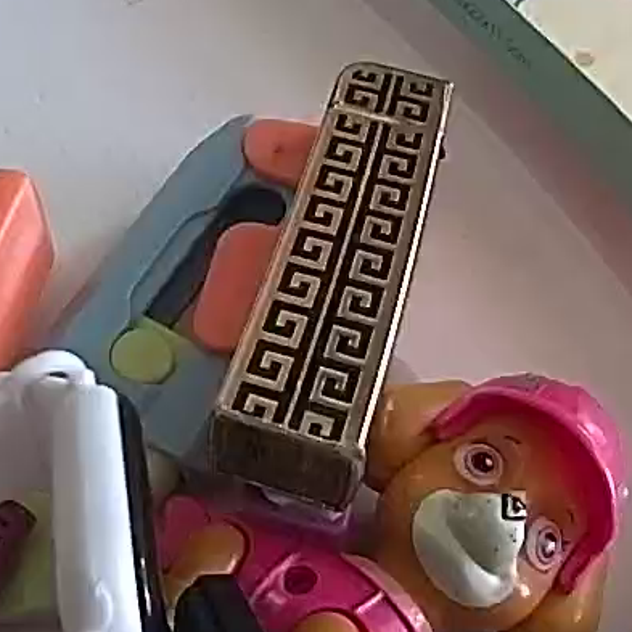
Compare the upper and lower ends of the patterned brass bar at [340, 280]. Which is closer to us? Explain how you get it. Ends: upper [400, 65]; lower [268, 493]
Axis, lower to upper (right, down, forward): (0.25, -0.73, 0.63)
Result: lower
